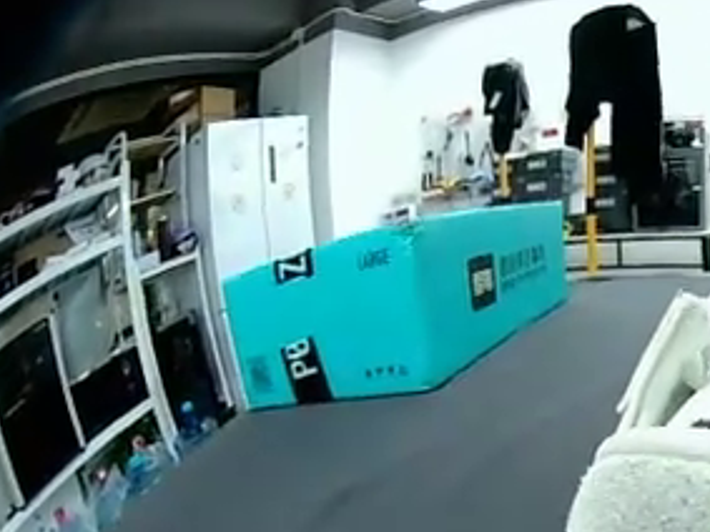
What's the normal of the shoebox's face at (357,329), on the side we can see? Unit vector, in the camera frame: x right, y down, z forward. x=-0.61, y=0.17, z=-0.77
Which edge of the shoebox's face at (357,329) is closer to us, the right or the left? Right
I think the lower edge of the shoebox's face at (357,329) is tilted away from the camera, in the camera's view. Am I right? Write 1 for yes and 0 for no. 1
